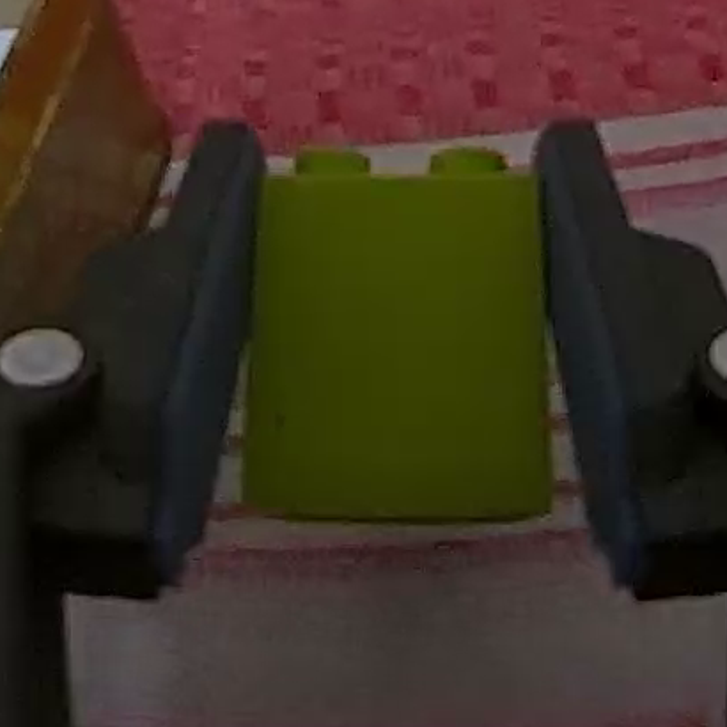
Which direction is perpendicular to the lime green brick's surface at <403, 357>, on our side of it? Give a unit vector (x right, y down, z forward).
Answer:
x=-0.10, y=-0.11, z=-0.99
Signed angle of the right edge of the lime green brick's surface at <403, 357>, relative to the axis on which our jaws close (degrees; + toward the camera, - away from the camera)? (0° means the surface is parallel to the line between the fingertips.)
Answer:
5
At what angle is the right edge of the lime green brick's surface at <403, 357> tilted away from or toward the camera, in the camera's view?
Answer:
4 deg toward the camera
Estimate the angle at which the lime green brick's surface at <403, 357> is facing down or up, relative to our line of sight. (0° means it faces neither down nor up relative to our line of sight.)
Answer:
6 deg up
